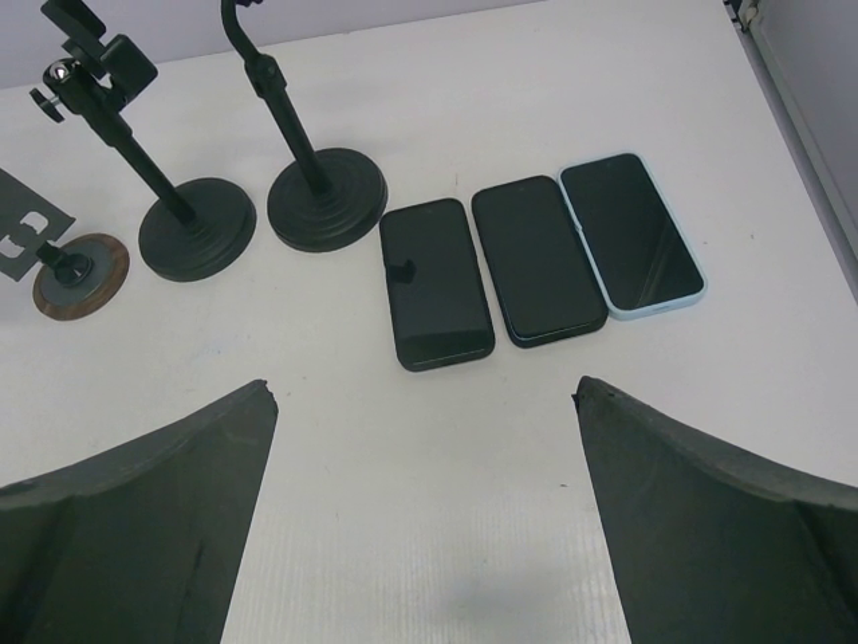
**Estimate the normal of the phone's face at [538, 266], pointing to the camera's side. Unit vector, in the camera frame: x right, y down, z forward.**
x=-0.16, y=-0.46, z=-0.88

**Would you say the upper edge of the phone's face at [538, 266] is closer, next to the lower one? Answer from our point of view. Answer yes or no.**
No.

